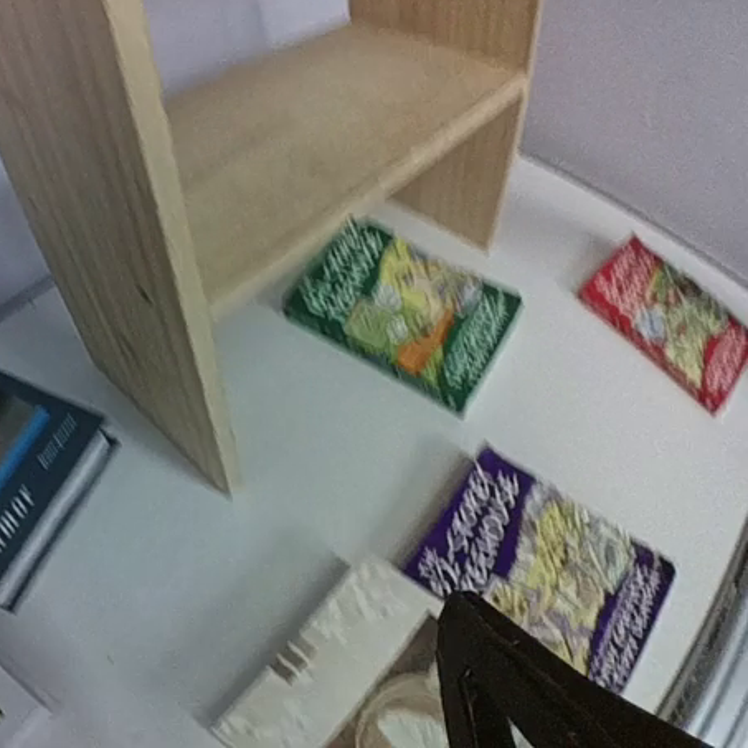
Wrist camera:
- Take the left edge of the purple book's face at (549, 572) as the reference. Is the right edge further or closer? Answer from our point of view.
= further
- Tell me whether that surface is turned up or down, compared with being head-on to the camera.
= up
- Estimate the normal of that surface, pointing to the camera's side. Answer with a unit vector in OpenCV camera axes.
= (0.09, -0.59, -0.80)
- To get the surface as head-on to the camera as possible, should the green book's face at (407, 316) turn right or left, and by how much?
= turn it left by 6°
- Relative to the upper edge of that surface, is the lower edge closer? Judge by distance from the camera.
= yes
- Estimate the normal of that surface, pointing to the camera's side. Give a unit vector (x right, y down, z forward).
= (0.05, -0.53, -0.85)
